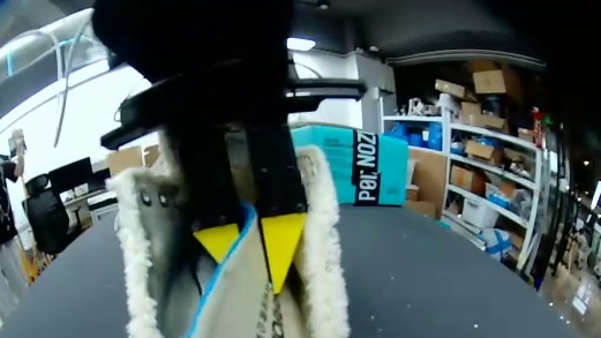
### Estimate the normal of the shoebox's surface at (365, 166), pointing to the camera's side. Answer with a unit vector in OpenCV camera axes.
x=0.35, y=0.10, z=-0.93

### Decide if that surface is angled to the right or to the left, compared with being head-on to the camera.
right

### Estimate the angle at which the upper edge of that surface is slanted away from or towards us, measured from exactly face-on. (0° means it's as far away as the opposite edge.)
8 degrees towards

